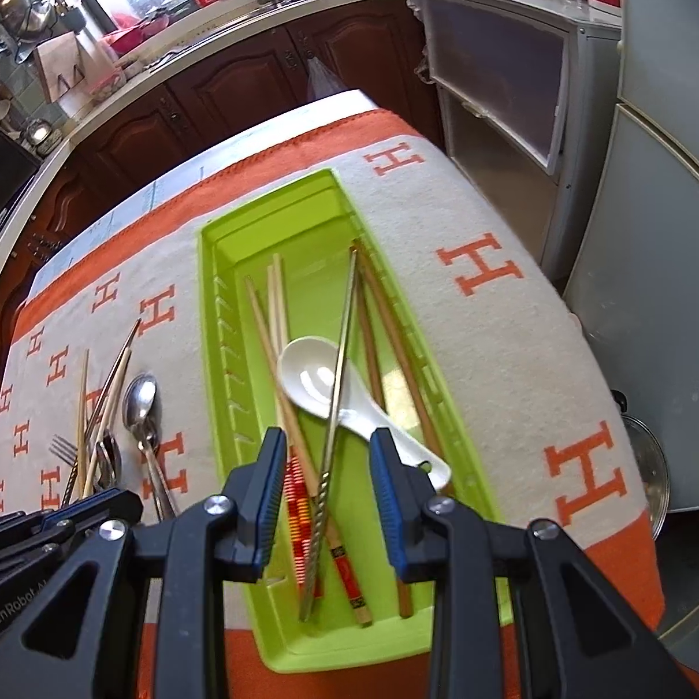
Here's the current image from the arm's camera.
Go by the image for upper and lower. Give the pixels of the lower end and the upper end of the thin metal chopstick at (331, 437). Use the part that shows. (303, 621) and (355, 249)
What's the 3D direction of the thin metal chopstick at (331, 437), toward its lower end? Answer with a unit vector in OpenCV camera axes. (-0.11, 0.90, -0.42)
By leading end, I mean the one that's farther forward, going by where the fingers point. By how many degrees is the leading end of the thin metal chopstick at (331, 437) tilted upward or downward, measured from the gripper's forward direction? upward by 50 deg
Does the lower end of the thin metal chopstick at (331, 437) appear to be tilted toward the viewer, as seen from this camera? yes
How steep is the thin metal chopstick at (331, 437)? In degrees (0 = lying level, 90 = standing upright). 0 deg
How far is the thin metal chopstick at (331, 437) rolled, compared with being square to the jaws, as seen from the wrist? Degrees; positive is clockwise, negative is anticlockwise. 10
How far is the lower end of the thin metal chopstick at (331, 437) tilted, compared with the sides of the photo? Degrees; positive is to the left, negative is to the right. 8
